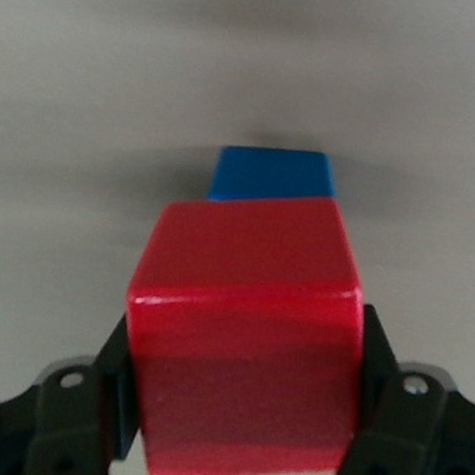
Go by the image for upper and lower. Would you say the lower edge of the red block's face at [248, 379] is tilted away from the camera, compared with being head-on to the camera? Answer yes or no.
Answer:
yes
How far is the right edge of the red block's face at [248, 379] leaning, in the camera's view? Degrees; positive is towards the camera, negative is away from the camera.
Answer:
3
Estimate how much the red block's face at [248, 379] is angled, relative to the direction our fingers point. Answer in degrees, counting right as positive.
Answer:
1
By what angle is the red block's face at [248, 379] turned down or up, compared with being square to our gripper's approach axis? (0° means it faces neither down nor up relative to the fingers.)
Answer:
down by 5 deg
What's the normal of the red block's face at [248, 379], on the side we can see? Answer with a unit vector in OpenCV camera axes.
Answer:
[-0.06, 0.40, -0.92]
